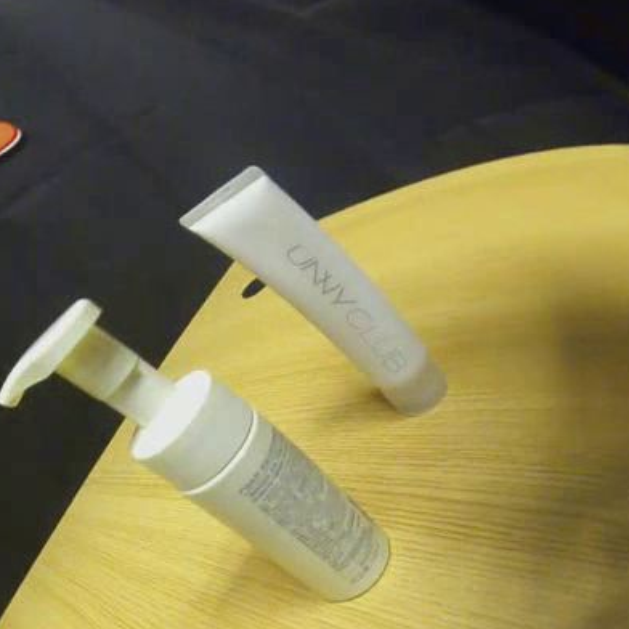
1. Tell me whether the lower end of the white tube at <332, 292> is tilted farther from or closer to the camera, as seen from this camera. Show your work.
Ends: lower <431, 408>; upper <215, 190>
Axis, upper to lower (right, down, forward): x=0.60, y=0.68, z=0.42
Result: Farther from the camera.
